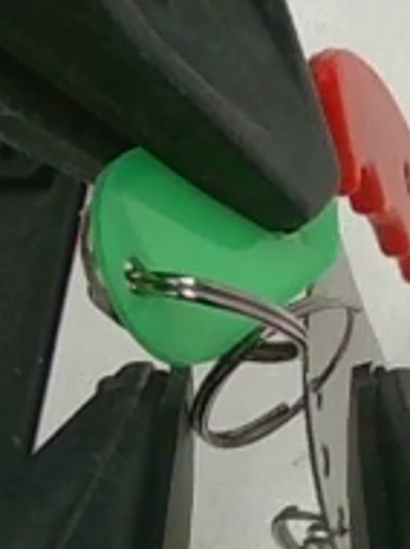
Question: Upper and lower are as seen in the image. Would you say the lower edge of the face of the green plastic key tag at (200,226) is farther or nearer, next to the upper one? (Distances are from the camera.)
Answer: nearer

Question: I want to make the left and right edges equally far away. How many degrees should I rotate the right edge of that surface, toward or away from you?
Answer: turn it toward me by 53°

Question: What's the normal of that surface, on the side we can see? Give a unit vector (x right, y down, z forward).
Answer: [0.77, -0.24, -0.59]

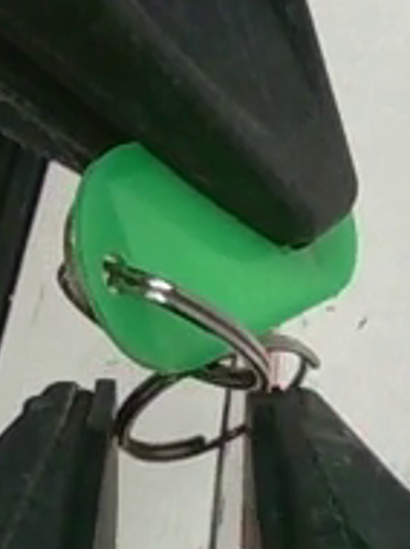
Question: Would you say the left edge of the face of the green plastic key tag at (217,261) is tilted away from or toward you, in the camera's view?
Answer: toward

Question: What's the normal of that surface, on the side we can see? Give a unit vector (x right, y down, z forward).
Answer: [0.75, -0.24, -0.62]

